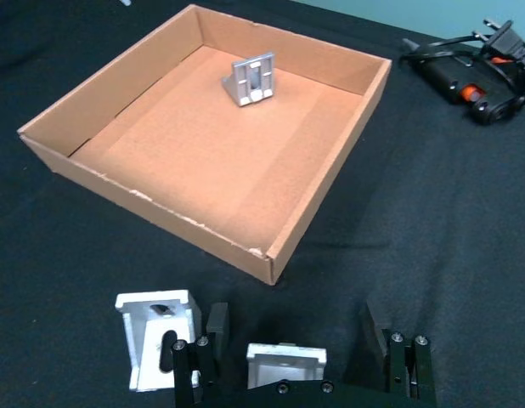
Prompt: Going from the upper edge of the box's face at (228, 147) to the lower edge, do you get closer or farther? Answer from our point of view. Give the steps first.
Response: Normal (right, down, forward): x=-0.03, y=-0.55, z=-0.83
Result: Closer.

